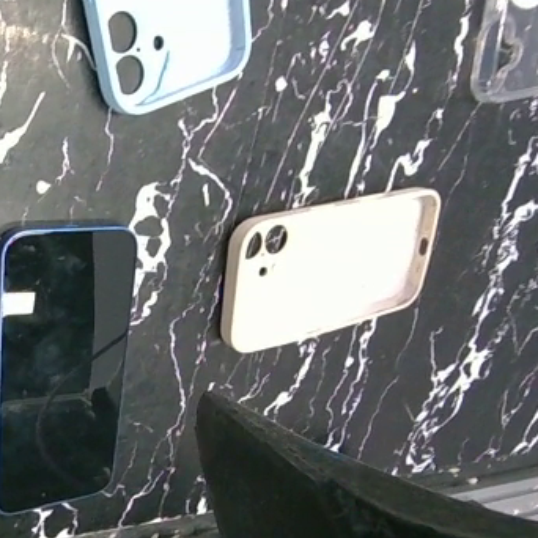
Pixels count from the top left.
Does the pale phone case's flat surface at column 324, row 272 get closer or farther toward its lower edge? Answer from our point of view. farther
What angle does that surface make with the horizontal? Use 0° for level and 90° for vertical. 0°
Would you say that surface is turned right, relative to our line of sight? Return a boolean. true
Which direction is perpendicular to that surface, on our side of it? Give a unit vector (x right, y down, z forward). [0.68, 0.29, -0.67]
